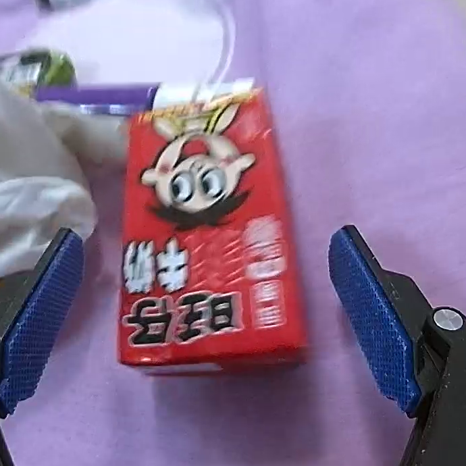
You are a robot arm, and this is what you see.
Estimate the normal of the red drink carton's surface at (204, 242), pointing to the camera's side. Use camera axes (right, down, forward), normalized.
(-0.19, -0.38, -0.91)
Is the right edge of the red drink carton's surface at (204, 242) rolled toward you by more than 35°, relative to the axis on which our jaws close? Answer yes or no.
No.
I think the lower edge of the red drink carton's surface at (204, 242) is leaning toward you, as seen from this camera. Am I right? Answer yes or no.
Yes.
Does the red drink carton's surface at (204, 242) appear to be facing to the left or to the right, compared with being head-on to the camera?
Left.
